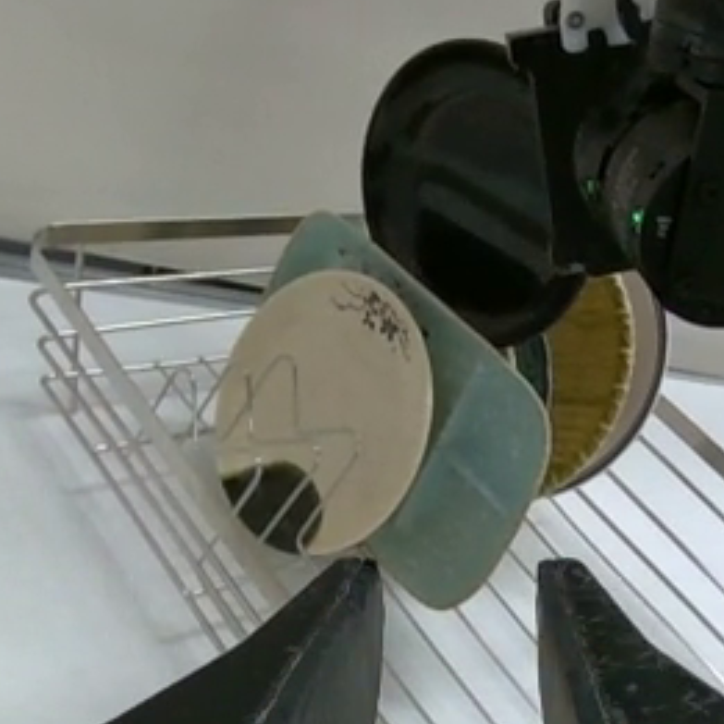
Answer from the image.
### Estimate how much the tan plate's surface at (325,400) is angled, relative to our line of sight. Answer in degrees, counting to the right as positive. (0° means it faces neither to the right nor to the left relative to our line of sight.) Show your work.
Normal (right, down, forward): (-0.63, -0.10, -0.77)
Result: -41

